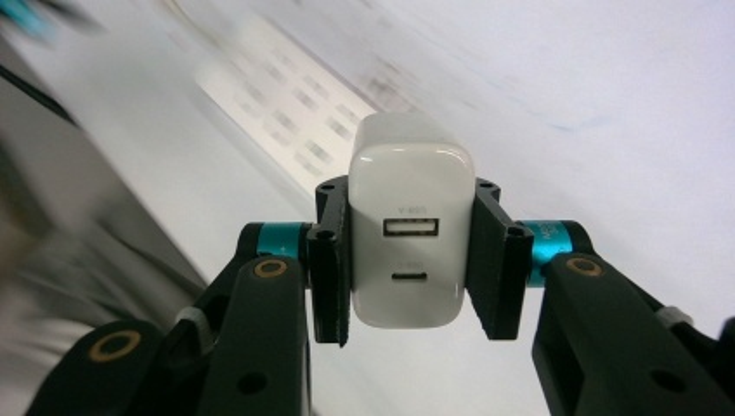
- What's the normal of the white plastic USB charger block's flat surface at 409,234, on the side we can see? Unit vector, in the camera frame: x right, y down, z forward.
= (-0.02, 0.31, -0.95)
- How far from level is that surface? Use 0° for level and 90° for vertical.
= 26 degrees.
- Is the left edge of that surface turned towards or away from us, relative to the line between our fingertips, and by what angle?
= Away by 1 degree.
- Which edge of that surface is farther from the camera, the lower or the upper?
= Lower.
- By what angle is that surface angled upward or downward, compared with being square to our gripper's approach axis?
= 0 degrees.
